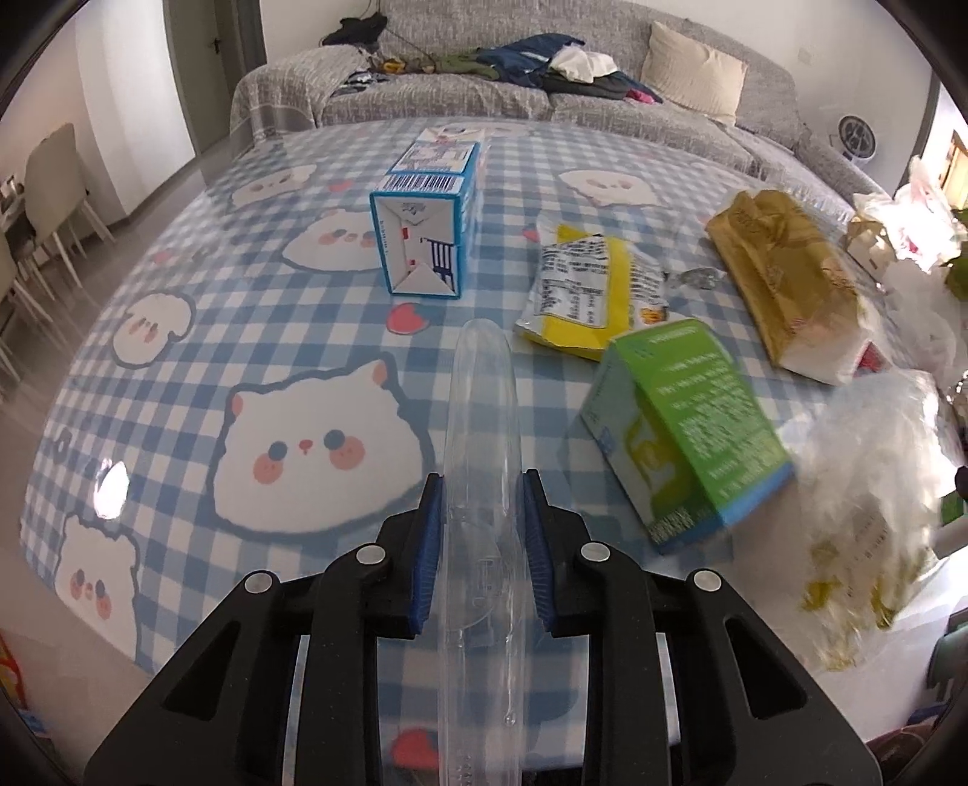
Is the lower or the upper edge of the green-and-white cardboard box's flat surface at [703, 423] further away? the upper edge
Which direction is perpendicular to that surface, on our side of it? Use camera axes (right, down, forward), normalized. [0.03, -0.56, -0.83]
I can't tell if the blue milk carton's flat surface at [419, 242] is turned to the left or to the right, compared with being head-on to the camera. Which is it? to the left
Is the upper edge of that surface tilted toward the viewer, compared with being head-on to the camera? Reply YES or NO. YES
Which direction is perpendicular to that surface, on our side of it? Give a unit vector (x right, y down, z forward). [-0.10, 0.83, -0.54]
